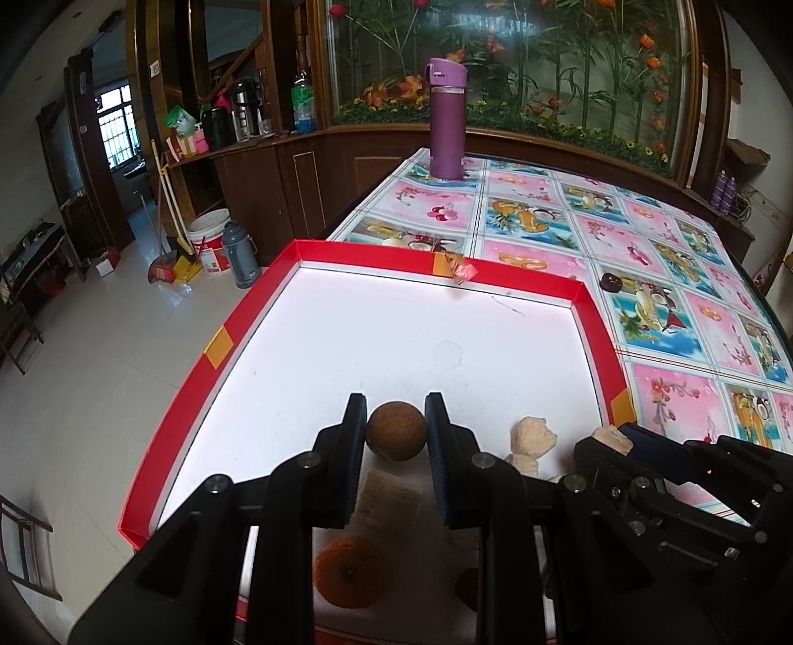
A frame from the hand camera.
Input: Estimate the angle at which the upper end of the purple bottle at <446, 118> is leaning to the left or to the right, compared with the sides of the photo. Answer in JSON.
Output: {"direction": "none", "degrees": 0}
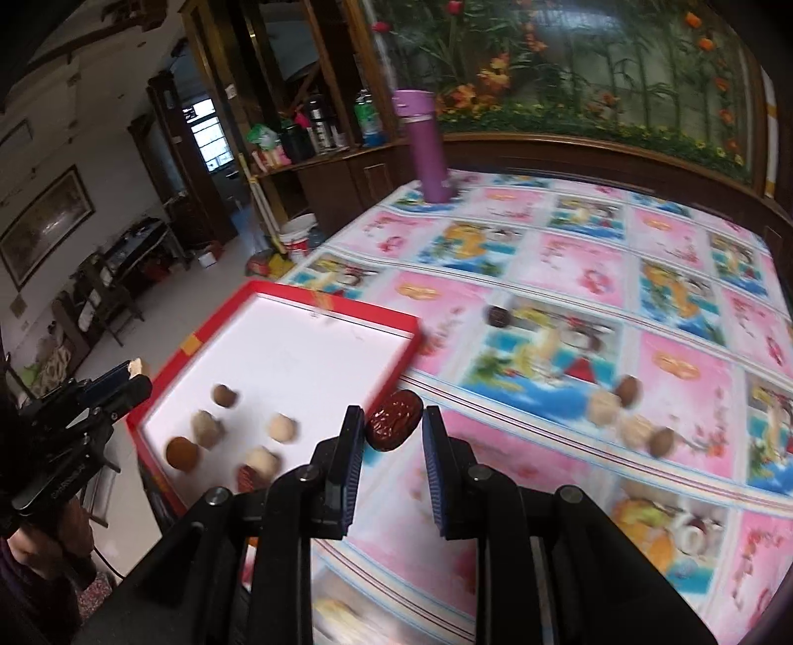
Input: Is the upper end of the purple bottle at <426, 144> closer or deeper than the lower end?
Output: Closer.
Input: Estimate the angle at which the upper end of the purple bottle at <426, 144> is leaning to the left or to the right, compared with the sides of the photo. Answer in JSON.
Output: {"direction": "left", "degrees": 13}
